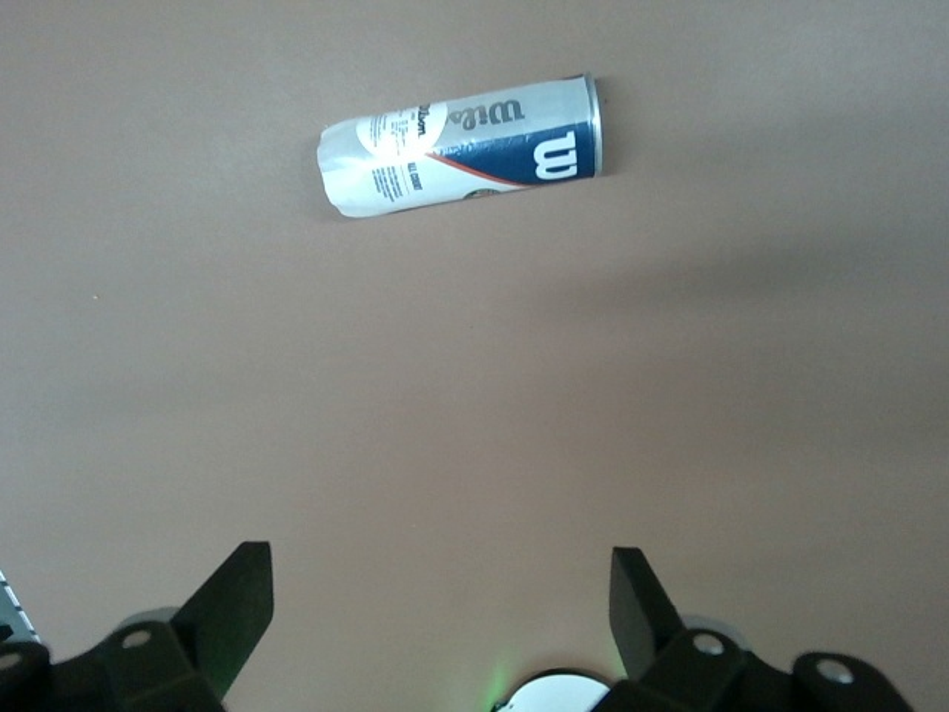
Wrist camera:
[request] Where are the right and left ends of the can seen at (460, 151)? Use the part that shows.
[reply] (600, 121) and (323, 181)
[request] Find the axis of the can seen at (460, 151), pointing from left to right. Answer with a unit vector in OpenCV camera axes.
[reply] [0.98, -0.16, -0.15]
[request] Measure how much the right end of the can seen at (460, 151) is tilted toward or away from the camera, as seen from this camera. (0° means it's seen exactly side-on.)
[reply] Toward by 7 degrees
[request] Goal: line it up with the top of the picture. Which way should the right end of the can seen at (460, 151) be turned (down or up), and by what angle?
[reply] Turn it down by 12 degrees
